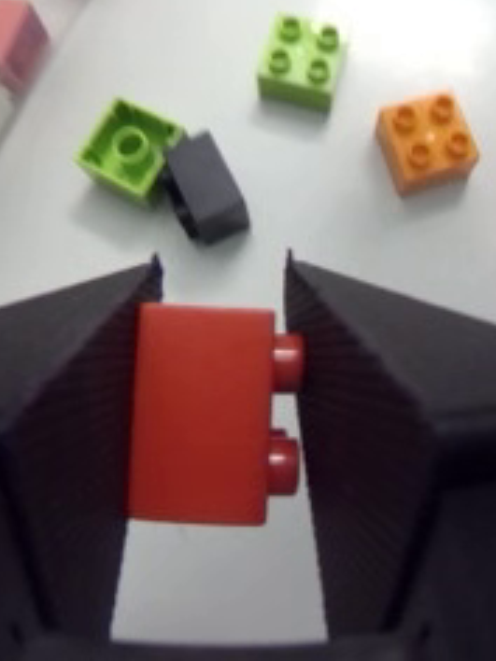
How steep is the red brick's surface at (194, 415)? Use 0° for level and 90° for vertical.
4 degrees

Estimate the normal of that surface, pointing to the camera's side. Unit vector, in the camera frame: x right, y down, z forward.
[-0.02, -0.07, -1.00]

